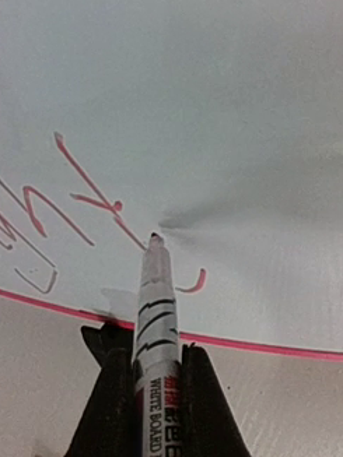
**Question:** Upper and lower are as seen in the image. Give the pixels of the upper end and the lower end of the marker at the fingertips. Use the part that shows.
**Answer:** x=156, y=234 and x=157, y=456

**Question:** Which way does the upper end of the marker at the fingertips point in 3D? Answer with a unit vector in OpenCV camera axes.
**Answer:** (-0.03, -0.40, 0.91)

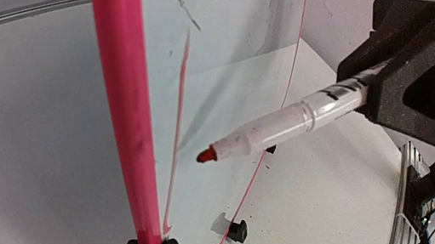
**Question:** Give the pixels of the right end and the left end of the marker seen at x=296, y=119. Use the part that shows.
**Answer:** x=392, y=71 and x=197, y=161

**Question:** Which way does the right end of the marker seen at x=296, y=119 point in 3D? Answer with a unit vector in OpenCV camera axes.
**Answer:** (0.90, -0.34, 0.26)

